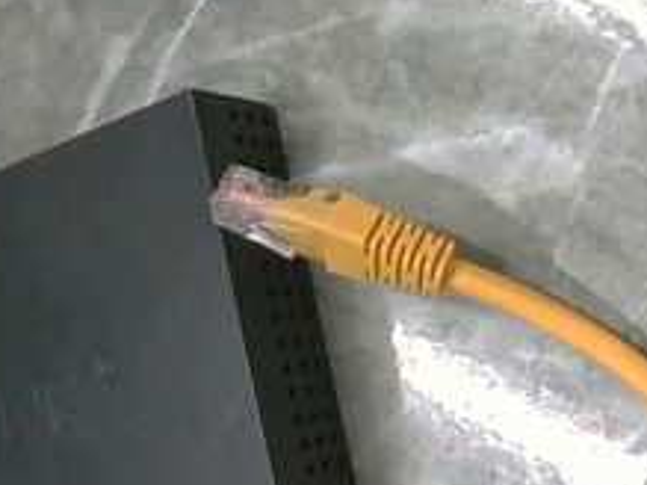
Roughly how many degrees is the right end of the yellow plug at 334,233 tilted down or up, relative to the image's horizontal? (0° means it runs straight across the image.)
19° down

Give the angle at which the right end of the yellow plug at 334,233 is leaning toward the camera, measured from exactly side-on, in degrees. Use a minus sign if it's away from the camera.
16

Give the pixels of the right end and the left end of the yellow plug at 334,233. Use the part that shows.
451,272 and 214,192

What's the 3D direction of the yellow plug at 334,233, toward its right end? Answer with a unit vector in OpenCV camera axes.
x=0.91, y=0.30, z=-0.27

